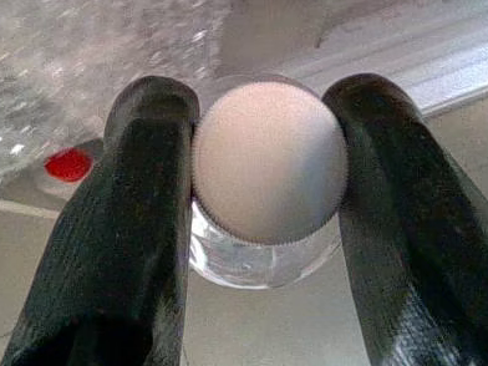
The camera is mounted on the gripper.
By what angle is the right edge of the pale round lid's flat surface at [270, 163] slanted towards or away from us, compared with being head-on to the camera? away from us by 6°
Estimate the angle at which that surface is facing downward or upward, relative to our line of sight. upward by 8°
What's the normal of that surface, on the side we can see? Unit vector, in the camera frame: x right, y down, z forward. (0.05, -0.11, -0.99)
